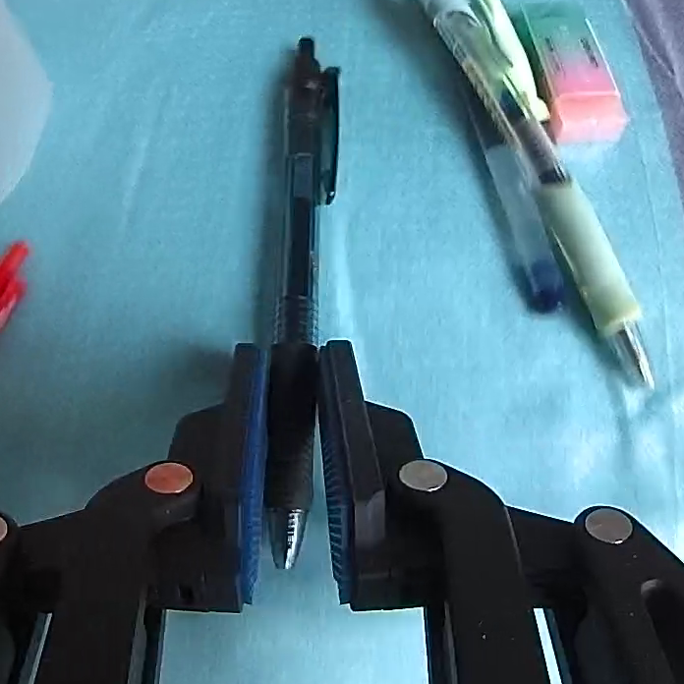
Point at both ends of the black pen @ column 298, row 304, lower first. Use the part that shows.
column 278, row 568 and column 316, row 38

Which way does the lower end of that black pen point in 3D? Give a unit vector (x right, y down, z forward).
x=-0.04, y=0.95, z=-0.32

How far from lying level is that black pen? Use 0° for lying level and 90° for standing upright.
2 deg

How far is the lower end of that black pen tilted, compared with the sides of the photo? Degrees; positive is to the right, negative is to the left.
-4

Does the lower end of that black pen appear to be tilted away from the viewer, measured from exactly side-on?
no

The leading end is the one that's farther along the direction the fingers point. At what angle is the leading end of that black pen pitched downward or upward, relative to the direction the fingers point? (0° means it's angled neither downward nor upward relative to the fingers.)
upward by 43 deg

